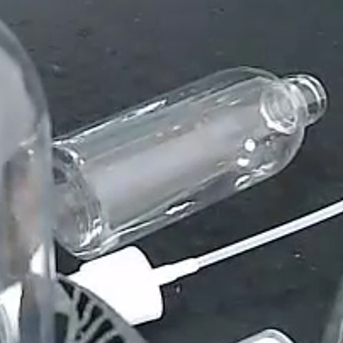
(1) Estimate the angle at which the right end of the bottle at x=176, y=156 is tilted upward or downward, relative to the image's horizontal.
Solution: 27° upward
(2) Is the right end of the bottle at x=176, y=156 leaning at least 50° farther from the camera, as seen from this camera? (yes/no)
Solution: no
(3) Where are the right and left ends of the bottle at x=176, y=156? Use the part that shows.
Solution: x=320, y=83 and x=47, y=222
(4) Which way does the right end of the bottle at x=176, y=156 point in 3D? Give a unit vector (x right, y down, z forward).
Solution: [0.72, -0.39, 0.57]
